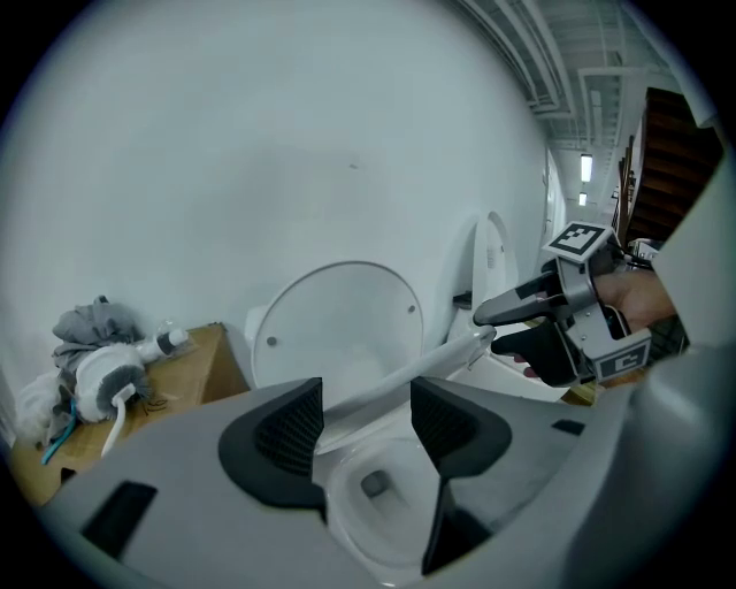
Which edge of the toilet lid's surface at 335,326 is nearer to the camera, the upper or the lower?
The upper edge.

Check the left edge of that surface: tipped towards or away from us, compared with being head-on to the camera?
Towards us.

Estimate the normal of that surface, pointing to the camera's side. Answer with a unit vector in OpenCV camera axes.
(0.49, 0.22, -0.85)

